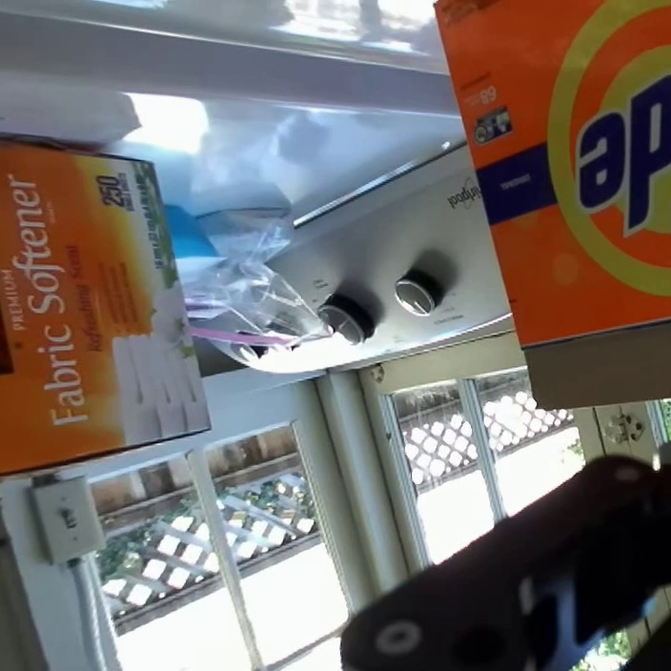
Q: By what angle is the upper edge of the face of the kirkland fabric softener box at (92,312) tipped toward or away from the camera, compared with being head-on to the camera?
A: away from the camera by 16°
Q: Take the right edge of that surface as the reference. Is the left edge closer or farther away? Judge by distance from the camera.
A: closer
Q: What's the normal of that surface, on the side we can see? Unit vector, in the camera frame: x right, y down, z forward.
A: x=0.64, y=-0.23, z=-0.74
